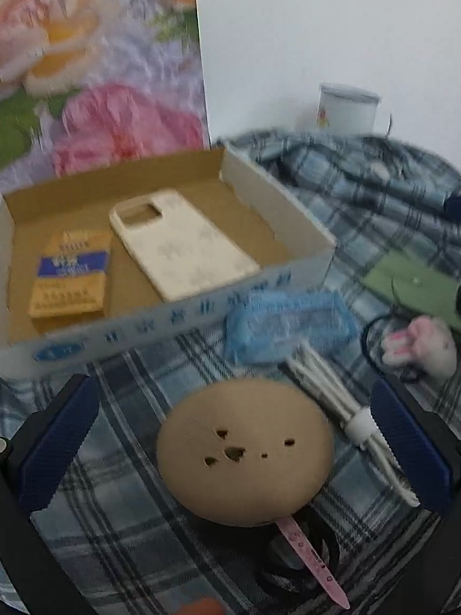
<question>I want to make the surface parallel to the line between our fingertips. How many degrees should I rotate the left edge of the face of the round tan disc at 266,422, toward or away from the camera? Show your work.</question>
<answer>Normal (right, down, forward): [-0.03, -0.84, -0.55]
Line between the fingertips: [1.00, 0.01, 0.00]
Result: turn it toward the camera by 2°</answer>
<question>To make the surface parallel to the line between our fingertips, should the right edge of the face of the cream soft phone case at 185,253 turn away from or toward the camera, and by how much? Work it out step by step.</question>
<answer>Normal (right, down, forward): [0.07, -0.65, -0.76]
Line between the fingertips: [1.00, 0.01, 0.00]
Result: turn it toward the camera by 4°</answer>
